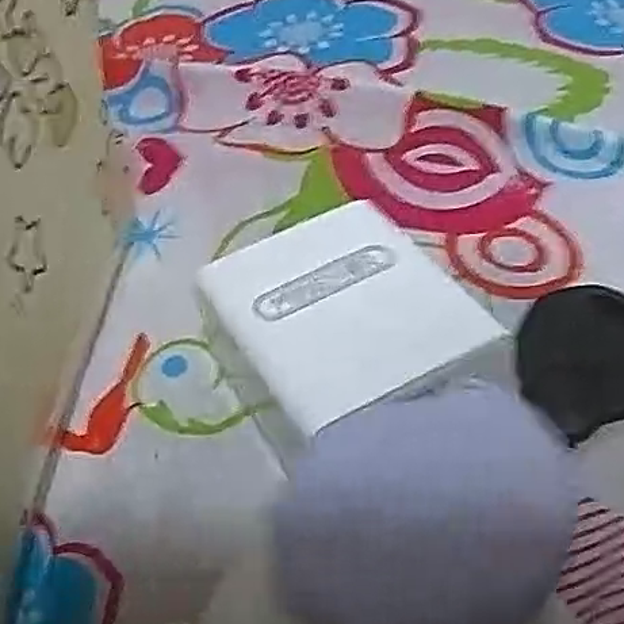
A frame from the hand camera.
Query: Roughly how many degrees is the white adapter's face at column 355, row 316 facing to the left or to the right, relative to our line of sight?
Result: left by 5°
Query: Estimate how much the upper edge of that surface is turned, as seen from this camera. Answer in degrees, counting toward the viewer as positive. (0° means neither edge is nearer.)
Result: -44
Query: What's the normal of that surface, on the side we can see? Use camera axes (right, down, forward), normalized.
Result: [-0.11, -0.69, -0.71]
